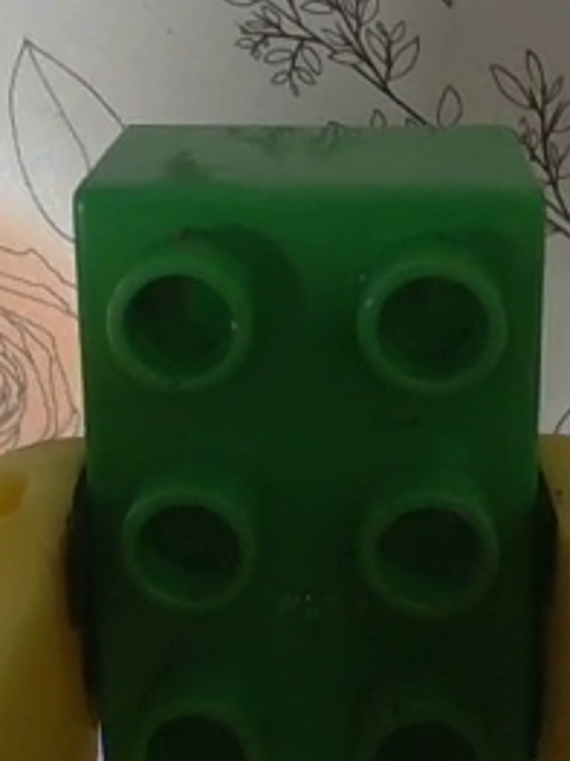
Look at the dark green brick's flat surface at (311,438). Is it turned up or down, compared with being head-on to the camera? Down
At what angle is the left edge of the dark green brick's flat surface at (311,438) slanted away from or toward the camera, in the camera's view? 2° away
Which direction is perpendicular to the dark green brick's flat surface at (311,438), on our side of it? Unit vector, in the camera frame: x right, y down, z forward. [-0.05, 0.36, -0.93]
